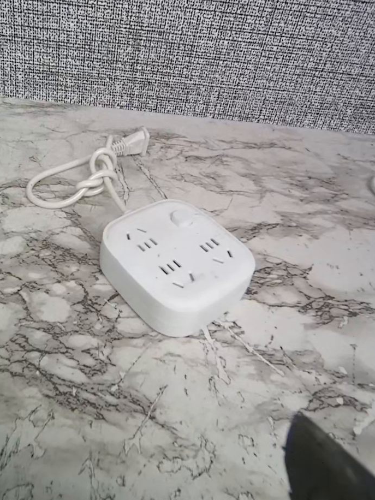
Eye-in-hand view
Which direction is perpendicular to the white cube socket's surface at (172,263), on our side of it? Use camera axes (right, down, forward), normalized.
x=0.24, y=-0.72, z=-0.65
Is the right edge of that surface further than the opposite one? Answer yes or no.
yes
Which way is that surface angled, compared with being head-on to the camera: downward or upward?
up
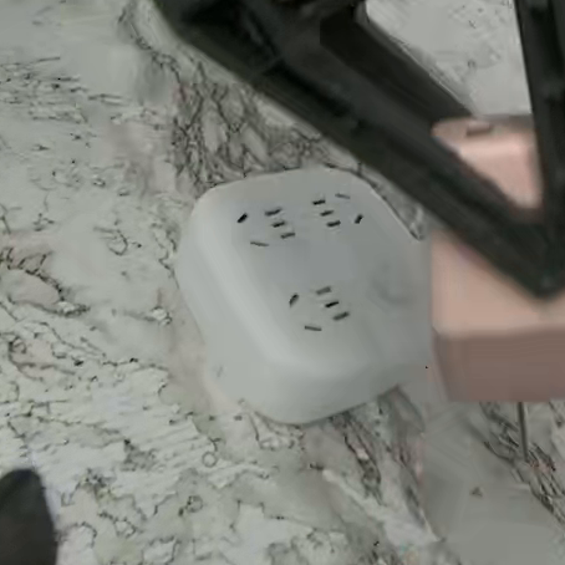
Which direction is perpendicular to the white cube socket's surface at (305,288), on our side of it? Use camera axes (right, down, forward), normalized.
x=0.31, y=-0.66, z=-0.69
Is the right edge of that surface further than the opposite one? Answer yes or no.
yes
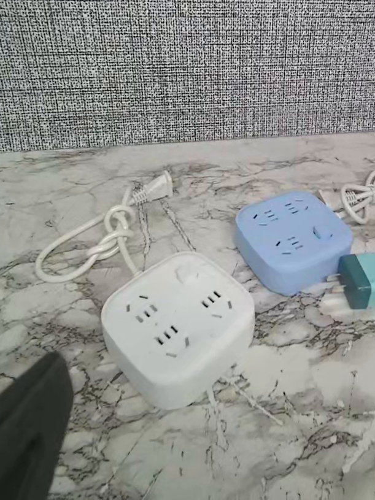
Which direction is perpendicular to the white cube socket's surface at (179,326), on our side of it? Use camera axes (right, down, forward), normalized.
x=-0.06, y=-0.72, z=-0.69
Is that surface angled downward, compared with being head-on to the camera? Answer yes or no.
no
